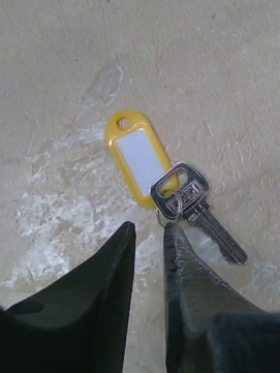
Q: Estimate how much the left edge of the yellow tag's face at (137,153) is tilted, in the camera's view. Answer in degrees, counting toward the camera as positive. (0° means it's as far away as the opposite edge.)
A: -12
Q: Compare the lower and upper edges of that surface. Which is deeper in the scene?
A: The upper edge.
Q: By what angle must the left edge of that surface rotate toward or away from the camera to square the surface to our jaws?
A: Turn it 8° toward the camera.
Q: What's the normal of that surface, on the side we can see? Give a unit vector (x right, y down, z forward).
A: (-0.20, -0.09, -0.98)
